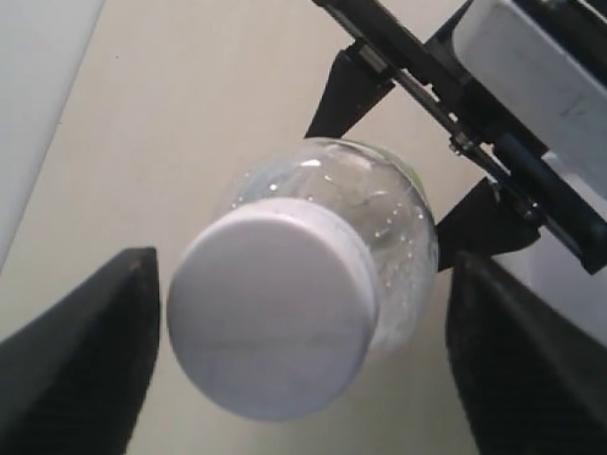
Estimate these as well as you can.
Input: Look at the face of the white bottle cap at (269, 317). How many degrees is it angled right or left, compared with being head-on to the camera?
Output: Left by 14 deg
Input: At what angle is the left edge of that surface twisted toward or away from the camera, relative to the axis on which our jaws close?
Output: Away from the camera by 10 deg
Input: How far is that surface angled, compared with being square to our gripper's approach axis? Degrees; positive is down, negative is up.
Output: -26
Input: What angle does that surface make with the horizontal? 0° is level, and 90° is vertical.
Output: 20 deg
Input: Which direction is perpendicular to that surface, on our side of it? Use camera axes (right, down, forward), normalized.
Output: [-0.18, 0.06, -0.98]
